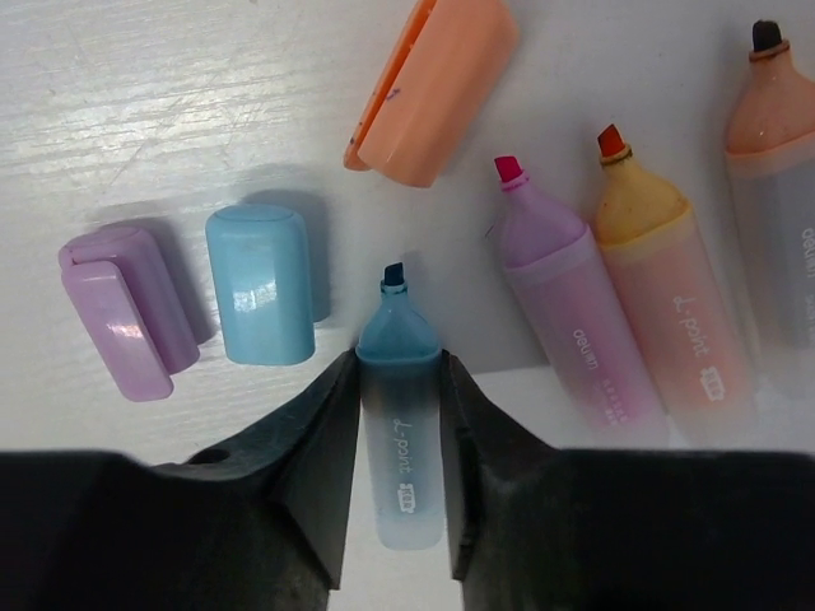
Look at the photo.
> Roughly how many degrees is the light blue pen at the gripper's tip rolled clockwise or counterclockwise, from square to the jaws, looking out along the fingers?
2° counterclockwise
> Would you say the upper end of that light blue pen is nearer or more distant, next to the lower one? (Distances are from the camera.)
nearer
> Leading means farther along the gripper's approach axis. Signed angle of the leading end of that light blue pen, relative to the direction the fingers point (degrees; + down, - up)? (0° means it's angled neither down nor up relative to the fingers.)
-62
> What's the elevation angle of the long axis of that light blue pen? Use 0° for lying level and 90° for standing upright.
4°
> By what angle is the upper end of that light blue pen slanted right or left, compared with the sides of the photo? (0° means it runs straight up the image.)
4° left
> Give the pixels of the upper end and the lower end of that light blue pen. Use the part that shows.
(392, 265) and (410, 550)
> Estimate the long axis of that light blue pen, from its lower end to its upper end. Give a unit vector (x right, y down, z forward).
[-0.05, -0.92, -0.39]
